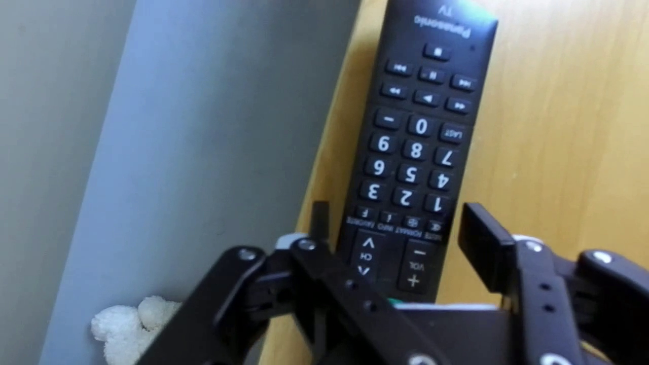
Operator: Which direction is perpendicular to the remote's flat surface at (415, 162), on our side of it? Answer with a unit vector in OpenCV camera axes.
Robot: [0.06, 0.04, -1.00]
